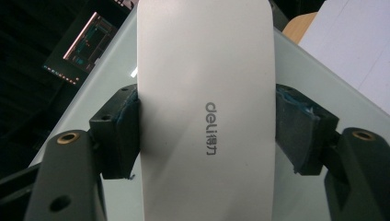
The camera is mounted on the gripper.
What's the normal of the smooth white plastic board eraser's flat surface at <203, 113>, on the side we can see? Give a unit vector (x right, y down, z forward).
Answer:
x=0.02, y=0.05, z=-1.00
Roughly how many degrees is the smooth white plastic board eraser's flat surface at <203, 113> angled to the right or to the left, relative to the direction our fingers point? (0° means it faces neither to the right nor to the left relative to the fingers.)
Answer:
To the right by 2°.
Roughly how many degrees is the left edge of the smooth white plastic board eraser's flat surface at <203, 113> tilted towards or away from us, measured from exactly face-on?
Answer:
Towards us by 4°.
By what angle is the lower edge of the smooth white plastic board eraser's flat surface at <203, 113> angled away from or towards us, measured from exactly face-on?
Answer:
Away from us by 4°.
